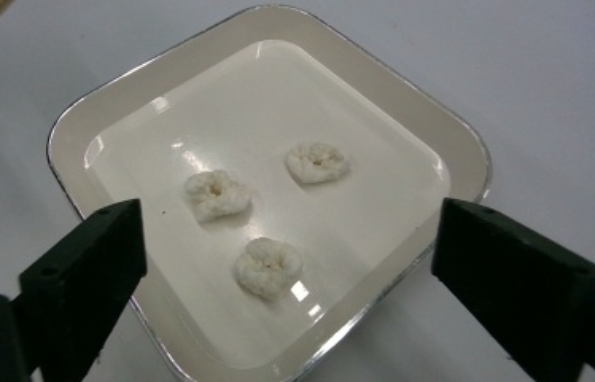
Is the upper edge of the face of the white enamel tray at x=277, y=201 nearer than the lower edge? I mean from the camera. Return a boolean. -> False
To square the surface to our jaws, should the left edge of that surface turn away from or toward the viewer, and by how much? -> Turn it 2° toward the viewer
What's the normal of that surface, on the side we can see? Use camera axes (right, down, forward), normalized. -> (0.07, -0.48, -0.87)
